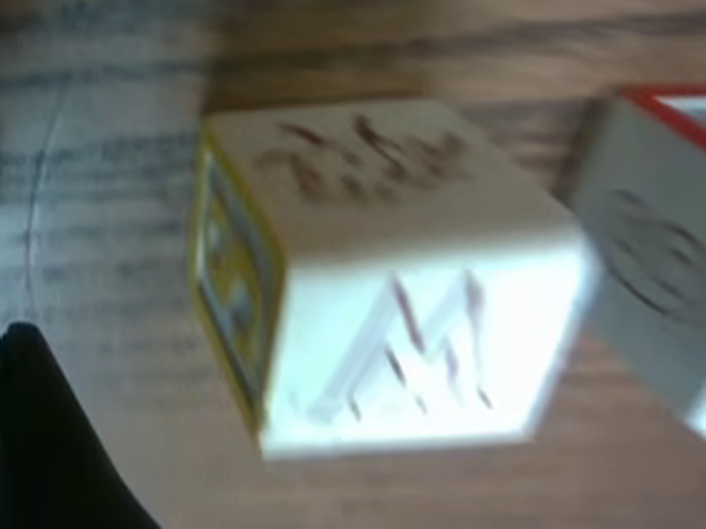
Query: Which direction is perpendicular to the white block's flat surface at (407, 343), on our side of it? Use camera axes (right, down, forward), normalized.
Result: [0.39, 0.60, -0.70]
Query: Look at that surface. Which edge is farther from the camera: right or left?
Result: right
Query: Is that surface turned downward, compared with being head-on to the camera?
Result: yes
